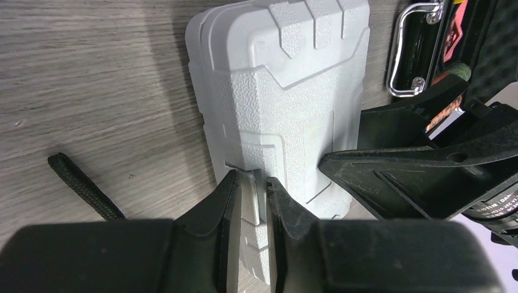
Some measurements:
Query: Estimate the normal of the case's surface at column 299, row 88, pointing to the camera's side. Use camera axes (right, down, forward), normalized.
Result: [0.67, 0.33, -0.67]
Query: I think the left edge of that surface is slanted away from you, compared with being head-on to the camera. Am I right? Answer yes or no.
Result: No.
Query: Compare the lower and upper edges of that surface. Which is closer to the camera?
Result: Upper.
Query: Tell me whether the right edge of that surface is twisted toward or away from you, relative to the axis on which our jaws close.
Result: Away.
